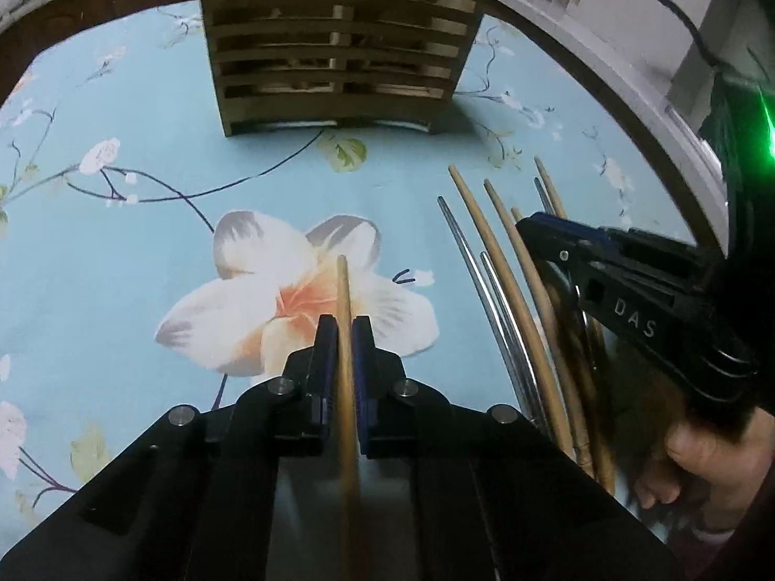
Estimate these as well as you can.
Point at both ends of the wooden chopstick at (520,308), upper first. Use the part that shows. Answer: (450,166) and (566,457)
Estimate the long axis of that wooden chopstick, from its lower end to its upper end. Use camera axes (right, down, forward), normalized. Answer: x=-0.28, y=-0.90, z=0.33
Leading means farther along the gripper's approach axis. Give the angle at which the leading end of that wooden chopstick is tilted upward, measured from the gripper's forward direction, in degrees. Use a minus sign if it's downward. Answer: 44
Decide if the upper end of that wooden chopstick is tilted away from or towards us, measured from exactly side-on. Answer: Away from us
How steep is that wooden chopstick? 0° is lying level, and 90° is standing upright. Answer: 1°
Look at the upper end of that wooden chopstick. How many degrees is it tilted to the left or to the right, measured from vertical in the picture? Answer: To the left by 22°
